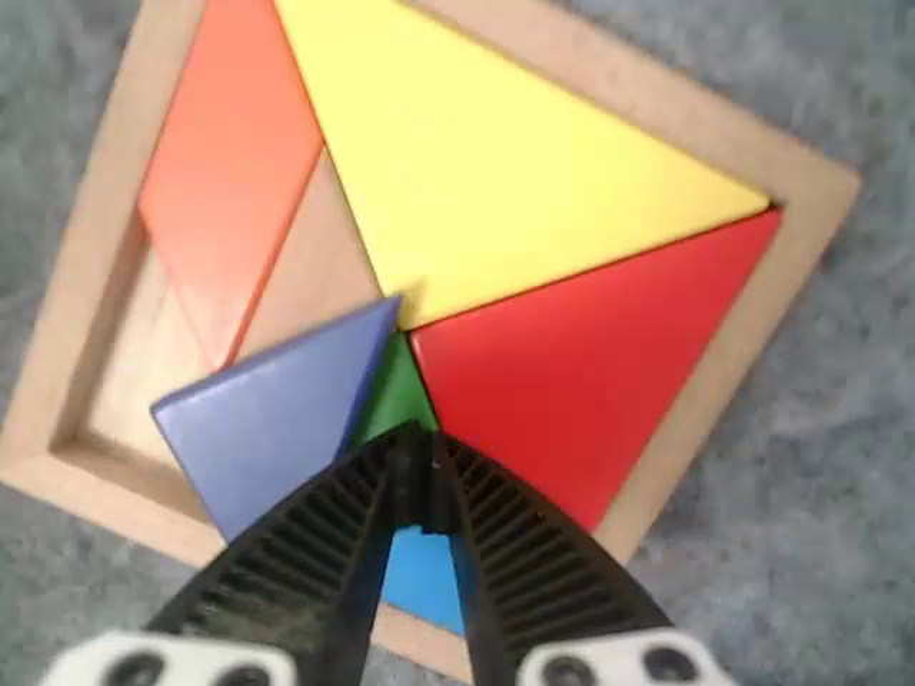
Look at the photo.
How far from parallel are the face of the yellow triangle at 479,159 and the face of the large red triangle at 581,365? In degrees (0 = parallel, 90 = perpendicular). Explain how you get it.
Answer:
Normal (right, down, forward): (-0.05, 0.24, -0.97)
Other normal: (-0.05, 0.25, -0.97)
Result: 1°
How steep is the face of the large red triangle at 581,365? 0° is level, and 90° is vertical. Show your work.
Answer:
Normal (right, down, forward): (-0.05, 0.25, -0.97)
Up: (0.01, 0.26, -0.96)
Result: 4°
